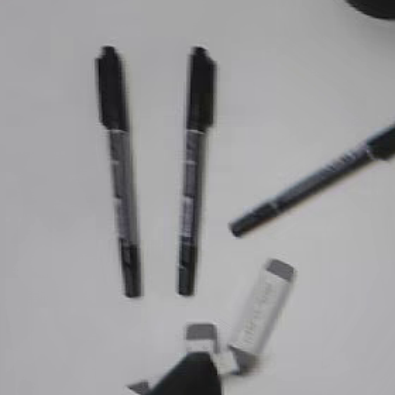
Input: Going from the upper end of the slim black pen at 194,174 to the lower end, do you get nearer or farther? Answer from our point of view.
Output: Nearer.
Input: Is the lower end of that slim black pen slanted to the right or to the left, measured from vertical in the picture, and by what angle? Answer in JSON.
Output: {"direction": "left", "degrees": 5}
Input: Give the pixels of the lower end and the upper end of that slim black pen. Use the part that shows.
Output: 184,295 and 204,48
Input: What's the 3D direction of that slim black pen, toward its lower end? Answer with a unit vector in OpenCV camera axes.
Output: [-0.09, 0.97, -0.21]
